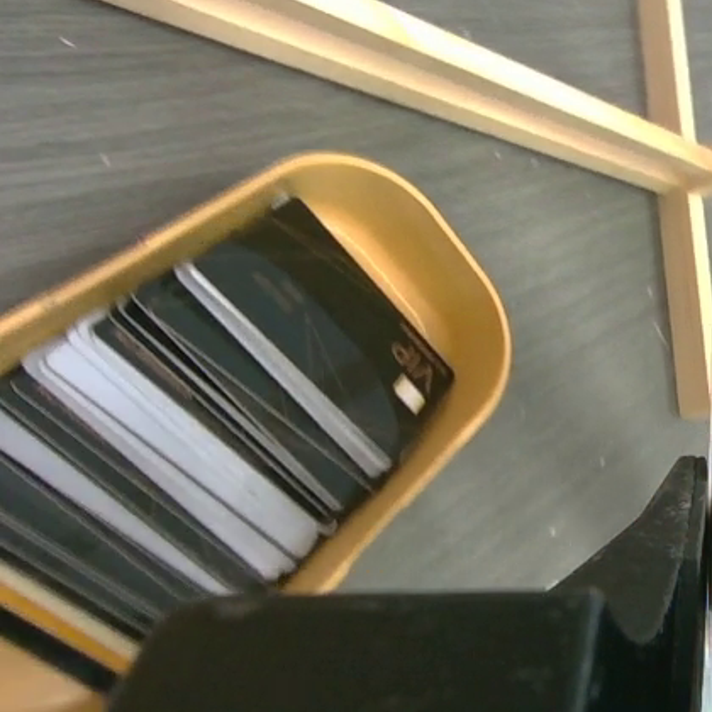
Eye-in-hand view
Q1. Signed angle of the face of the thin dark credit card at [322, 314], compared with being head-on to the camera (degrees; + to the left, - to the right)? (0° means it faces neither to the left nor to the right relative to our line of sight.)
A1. -32

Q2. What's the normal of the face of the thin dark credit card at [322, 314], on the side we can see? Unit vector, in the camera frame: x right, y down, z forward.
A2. x=0.53, y=-0.27, z=-0.80

